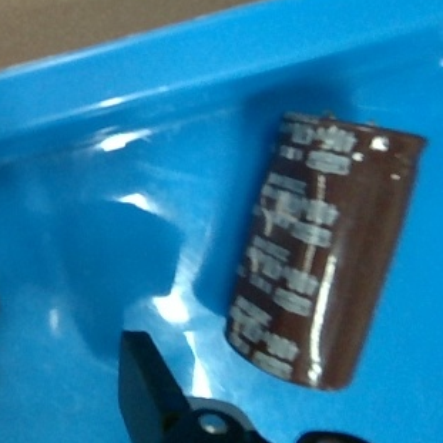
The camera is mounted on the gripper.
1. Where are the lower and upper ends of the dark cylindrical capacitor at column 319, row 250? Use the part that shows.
column 285, row 379 and column 353, row 121
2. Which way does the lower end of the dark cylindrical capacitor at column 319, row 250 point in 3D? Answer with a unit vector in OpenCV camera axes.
[-0.23, 0.95, 0.21]
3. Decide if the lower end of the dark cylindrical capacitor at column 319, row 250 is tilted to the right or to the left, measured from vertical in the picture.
left
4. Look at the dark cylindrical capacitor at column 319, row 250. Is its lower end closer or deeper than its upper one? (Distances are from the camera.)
deeper
